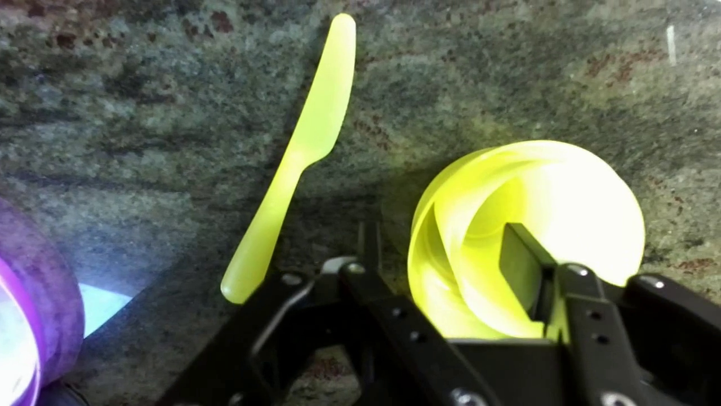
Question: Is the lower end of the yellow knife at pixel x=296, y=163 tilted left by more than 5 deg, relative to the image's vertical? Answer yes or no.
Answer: Yes.

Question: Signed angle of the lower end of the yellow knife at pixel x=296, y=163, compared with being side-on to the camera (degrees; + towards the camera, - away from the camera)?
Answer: -14

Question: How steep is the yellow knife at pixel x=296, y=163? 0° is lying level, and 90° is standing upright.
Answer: 1 deg.

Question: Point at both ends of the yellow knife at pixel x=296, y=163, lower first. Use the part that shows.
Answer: x=231, y=302 and x=362, y=22

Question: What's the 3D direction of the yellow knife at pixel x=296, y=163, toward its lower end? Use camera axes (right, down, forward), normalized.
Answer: [-0.45, 0.86, 0.22]

